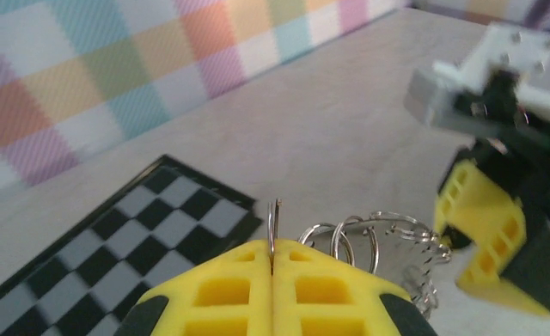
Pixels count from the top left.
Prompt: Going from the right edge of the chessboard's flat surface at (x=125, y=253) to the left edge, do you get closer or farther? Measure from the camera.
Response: Farther

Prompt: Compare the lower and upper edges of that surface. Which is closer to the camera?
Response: The lower edge

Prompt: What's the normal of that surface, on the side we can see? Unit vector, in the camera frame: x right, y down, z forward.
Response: [-0.18, -0.70, -0.70]

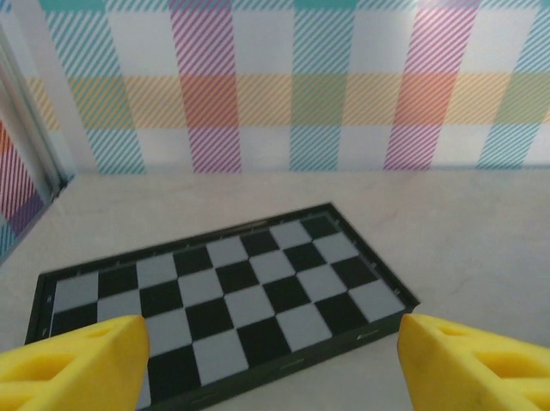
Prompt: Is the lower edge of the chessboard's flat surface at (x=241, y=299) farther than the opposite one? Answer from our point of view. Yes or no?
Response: No

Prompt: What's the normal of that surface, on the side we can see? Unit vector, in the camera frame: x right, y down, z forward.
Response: [0.00, -0.79, -0.61]

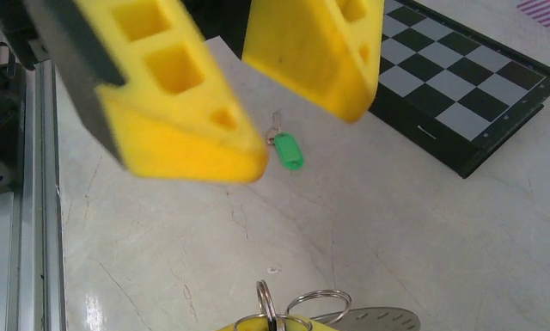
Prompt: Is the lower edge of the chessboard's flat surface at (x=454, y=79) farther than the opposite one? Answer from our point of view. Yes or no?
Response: No

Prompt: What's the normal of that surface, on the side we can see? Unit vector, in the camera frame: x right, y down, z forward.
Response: [0.04, -0.64, -0.76]

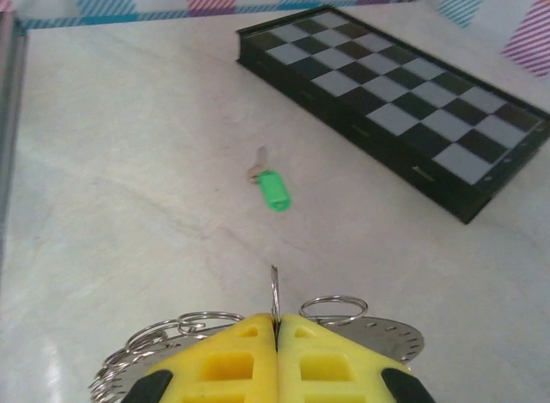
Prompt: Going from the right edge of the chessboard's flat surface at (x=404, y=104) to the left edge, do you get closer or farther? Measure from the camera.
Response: Closer

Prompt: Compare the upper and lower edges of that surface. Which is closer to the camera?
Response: The lower edge

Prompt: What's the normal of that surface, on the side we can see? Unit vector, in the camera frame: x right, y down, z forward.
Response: [0.08, -0.64, -0.77]

